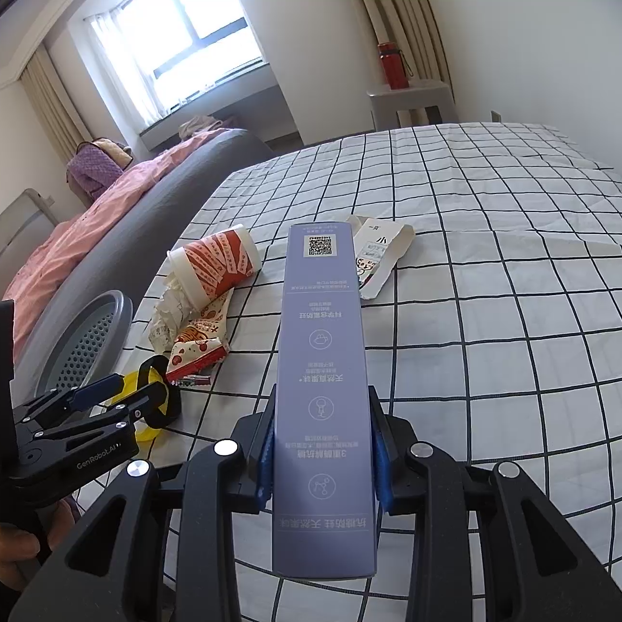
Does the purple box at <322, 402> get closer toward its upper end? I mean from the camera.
no
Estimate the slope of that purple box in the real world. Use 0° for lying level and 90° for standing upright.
8 deg
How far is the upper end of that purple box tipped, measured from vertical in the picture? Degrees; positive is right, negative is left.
-1
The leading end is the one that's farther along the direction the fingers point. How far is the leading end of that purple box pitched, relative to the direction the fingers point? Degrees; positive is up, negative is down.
44
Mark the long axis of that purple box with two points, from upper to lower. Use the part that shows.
<320, 222> and <324, 579>
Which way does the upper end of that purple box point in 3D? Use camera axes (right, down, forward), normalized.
(0.01, -0.84, 0.55)
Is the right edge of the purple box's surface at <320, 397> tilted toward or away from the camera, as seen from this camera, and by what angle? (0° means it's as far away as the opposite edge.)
2 deg toward the camera
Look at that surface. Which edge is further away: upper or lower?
the upper edge
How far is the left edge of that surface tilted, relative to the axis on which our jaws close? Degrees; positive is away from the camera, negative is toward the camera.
2
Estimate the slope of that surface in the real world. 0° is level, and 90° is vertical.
18 deg
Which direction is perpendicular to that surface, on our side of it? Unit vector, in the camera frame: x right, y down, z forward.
(-0.07, -0.55, -0.83)
